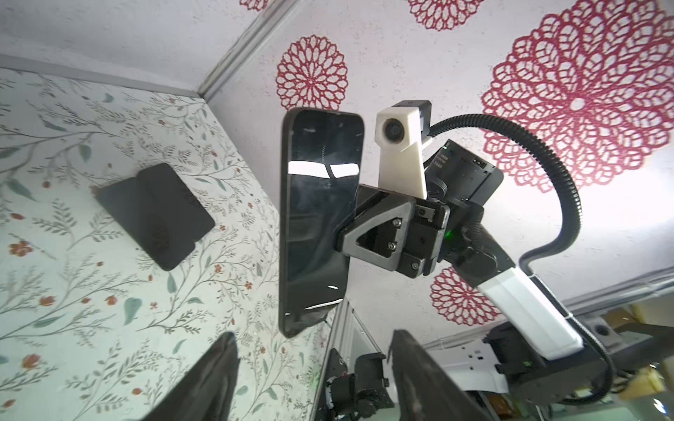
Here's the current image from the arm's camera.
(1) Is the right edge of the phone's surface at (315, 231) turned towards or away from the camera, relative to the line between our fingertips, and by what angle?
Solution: 31° away
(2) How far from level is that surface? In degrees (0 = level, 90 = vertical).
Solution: 57°
